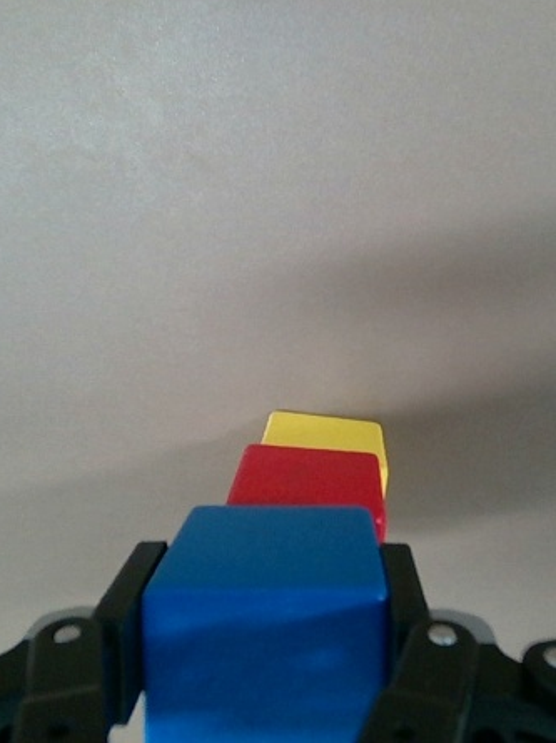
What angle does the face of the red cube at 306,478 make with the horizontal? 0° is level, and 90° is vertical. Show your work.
Normal (right, down, forward): [0.10, -0.94, -0.32]
Up: [-0.09, 0.28, -0.95]
Result: 89 degrees.
